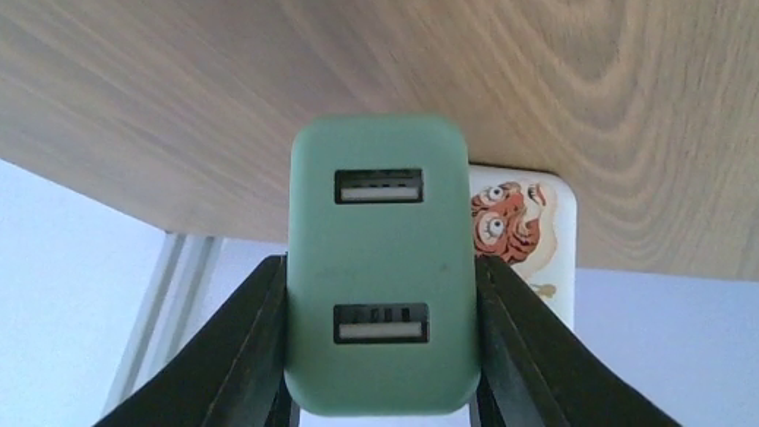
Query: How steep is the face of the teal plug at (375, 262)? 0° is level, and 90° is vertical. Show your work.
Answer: Normal (right, down, forward): (-0.03, -0.15, -0.99)
Up: (-0.18, 0.95, -0.26)
Result: 83 degrees
